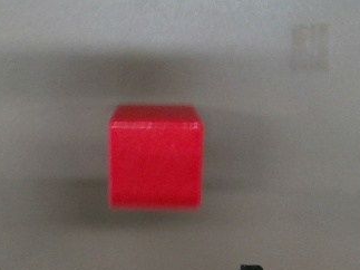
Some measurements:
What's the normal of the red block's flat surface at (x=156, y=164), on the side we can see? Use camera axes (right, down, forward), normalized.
x=0.07, y=0.26, z=-0.96
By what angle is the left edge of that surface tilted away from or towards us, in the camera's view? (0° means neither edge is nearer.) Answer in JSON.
{"direction": "towards", "degrees": 1}
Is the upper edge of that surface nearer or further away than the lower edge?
Nearer.
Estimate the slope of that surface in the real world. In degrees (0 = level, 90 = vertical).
1 degree.
